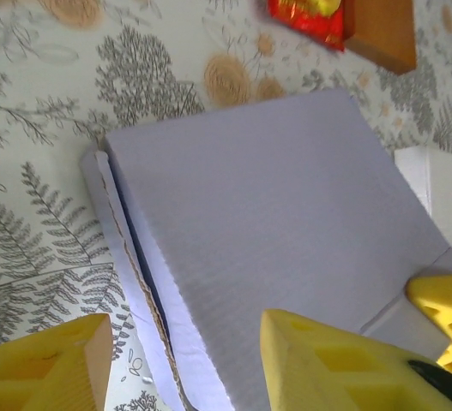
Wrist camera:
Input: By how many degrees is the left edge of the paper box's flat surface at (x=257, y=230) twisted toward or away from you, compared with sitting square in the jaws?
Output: 25° toward me
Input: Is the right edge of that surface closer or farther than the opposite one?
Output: farther
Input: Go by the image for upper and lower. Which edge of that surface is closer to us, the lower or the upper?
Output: the lower edge
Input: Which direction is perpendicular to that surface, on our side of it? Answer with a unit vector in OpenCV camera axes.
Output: [0.52, -0.36, -0.78]
